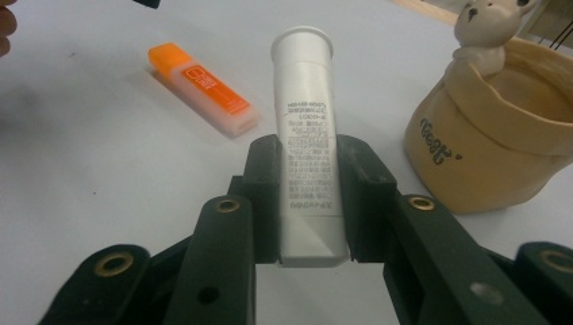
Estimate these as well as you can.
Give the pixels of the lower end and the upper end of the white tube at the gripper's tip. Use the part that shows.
315,266 and 298,27

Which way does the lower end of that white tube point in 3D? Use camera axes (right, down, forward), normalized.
x=0.04, y=0.94, z=-0.33

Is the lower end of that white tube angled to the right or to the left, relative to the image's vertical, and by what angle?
Right by 4 deg

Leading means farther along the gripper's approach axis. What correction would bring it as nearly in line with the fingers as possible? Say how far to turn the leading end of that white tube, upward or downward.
Turn it down by 52 deg

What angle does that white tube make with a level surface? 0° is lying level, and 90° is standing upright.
20 deg

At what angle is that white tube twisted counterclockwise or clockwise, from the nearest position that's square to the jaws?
CCW by 3 deg

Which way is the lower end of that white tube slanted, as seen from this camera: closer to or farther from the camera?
Closer

